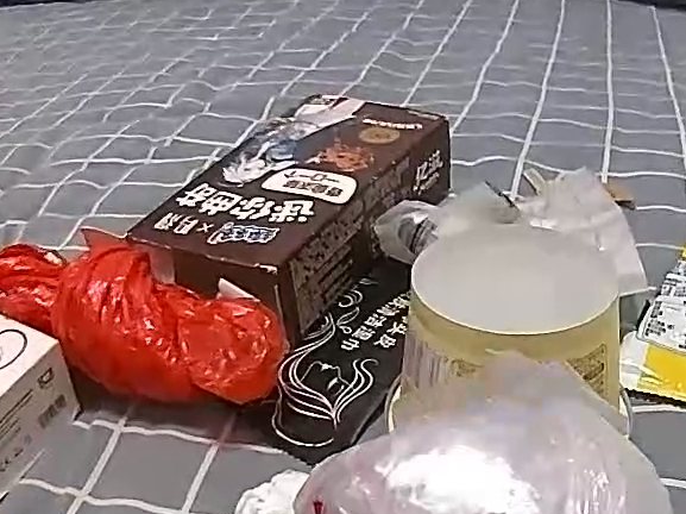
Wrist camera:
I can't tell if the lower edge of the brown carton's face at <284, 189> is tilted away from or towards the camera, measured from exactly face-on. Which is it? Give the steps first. Normal (right, down, forward): [-0.14, -0.81, -0.56]
Result: Towards the camera
